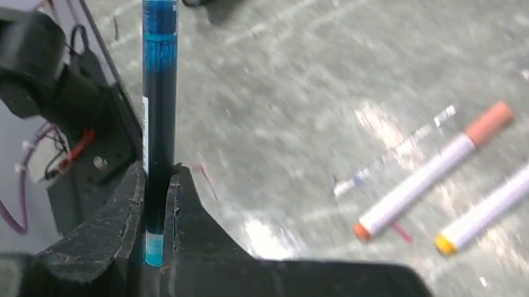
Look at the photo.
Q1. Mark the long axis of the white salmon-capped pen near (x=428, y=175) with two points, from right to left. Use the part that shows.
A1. (x=509, y=106) and (x=357, y=236)

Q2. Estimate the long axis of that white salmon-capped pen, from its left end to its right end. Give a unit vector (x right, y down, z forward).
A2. [0.73, -0.68, -0.02]

